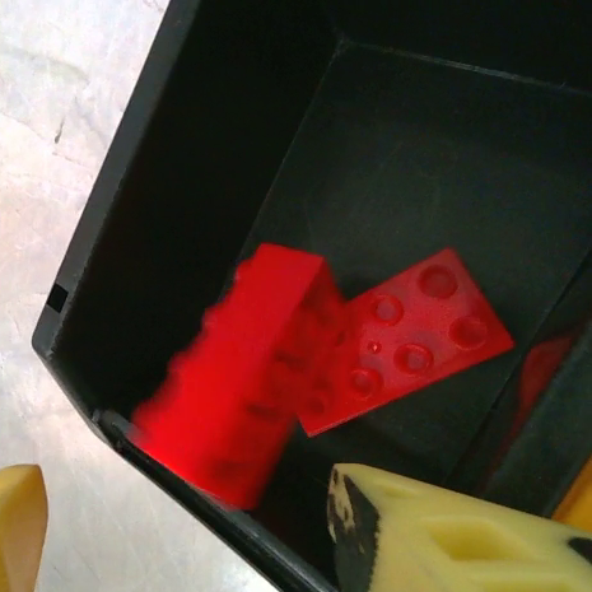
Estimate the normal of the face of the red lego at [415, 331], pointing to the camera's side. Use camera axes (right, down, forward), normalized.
[-0.26, -0.12, -0.96]
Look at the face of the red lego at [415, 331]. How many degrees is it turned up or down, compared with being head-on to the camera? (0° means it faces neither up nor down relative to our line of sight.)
up by 3°
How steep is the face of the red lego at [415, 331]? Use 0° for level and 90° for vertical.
5°
